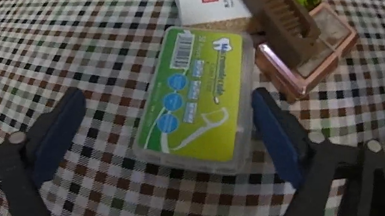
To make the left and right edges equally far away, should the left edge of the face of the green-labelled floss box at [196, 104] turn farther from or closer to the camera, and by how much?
turn it closer to the camera by 3°
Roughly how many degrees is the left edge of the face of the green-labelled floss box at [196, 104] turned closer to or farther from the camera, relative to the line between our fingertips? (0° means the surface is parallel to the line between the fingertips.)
farther by 10°
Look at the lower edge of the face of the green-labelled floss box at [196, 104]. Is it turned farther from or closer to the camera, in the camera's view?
closer
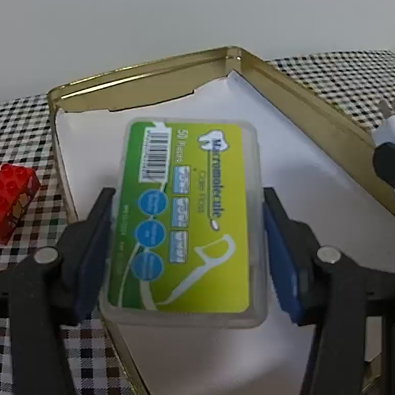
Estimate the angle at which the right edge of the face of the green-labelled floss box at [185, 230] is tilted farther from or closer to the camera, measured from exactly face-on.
closer by 2°
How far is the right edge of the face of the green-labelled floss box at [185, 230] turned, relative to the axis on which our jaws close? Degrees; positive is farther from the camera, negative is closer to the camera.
-2
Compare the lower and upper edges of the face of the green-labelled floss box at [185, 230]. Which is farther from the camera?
upper
